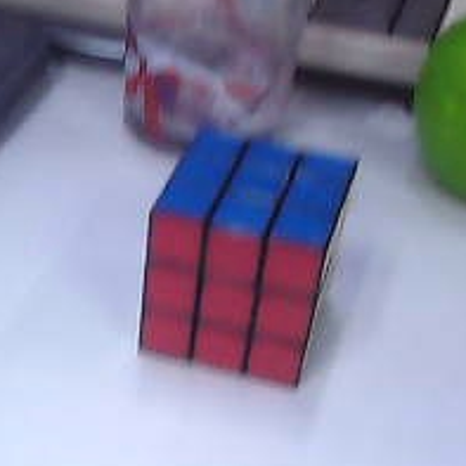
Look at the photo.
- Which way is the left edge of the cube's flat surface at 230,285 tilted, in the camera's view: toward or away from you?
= Away
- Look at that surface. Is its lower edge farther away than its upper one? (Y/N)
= Y
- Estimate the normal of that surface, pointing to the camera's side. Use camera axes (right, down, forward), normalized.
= (-0.22, 0.50, -0.84)
